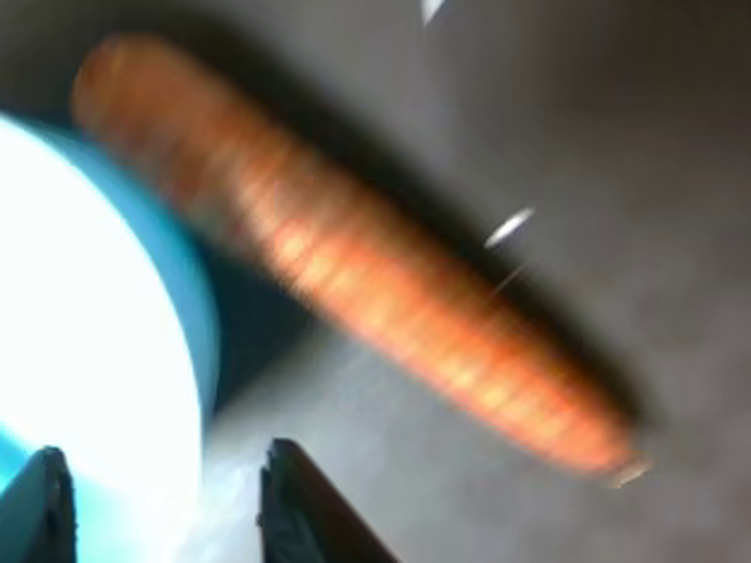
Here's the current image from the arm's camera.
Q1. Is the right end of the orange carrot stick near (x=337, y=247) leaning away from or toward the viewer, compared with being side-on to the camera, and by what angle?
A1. Away by 6 degrees

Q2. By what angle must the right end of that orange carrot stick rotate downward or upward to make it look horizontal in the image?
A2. Turn it up by 37 degrees

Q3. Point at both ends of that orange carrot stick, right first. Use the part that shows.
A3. (x=627, y=468) and (x=88, y=58)

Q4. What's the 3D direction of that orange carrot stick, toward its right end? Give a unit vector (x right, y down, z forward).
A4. (0.78, 0.61, 0.16)

